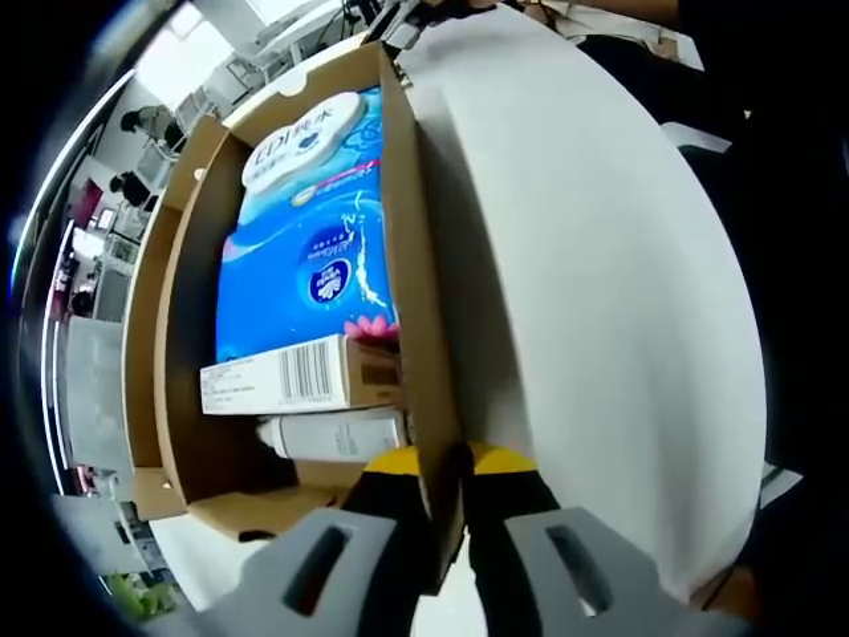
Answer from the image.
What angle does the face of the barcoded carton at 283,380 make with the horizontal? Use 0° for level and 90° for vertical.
0°
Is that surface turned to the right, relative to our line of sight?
Nope
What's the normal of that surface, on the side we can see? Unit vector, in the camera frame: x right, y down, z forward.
[-0.29, -0.20, -0.93]
